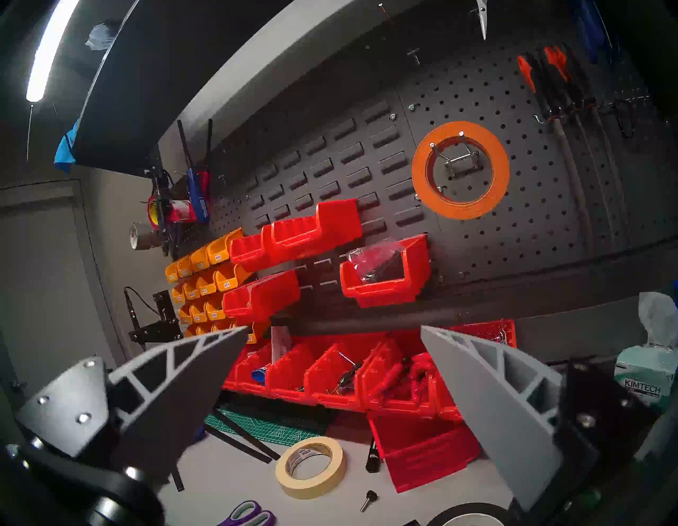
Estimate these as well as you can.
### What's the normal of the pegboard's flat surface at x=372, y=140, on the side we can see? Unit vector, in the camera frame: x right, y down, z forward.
(-0.50, 0.20, -0.84)

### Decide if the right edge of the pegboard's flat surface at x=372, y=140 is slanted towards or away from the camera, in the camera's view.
Towards.

